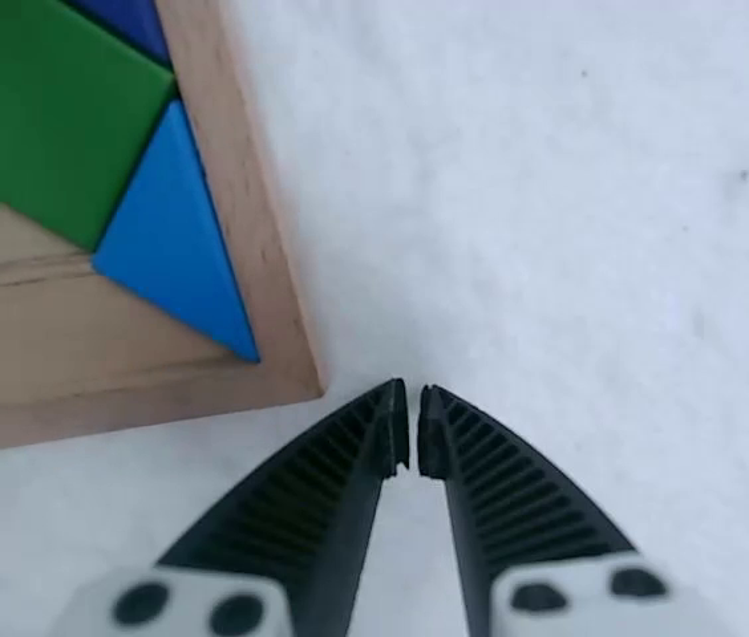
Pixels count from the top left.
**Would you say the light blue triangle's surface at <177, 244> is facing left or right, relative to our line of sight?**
Left.

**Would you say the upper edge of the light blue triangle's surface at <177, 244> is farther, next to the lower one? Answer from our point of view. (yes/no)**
No.

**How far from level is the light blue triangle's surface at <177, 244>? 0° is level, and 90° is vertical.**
1°.

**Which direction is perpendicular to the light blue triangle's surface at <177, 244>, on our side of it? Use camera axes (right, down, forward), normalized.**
x=-0.13, y=0.37, z=-0.92

